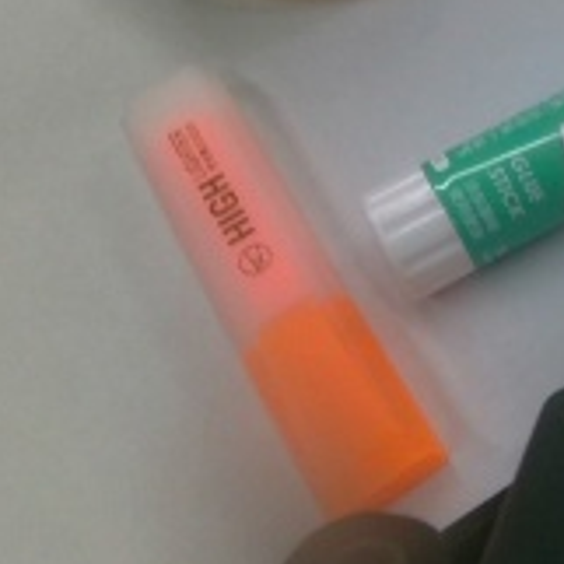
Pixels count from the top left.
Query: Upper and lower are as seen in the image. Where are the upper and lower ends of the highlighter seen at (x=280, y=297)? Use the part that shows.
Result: (x=166, y=79) and (x=387, y=501)
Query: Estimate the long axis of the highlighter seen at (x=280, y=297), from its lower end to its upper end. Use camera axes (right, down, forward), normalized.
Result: (-0.36, -0.73, 0.58)
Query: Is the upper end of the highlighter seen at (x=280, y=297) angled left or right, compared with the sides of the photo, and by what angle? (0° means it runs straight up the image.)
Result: 28° left
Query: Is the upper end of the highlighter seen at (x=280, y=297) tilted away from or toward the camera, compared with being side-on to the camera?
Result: Away
